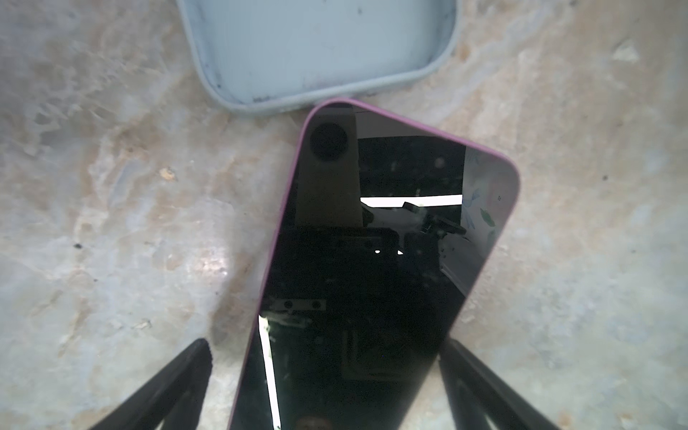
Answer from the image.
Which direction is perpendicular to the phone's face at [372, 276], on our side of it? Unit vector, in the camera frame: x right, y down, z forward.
[0.08, 0.23, -0.97]
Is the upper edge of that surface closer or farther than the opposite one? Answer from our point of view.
closer
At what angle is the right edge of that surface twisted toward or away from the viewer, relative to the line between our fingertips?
0 degrees
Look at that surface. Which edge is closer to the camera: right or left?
left
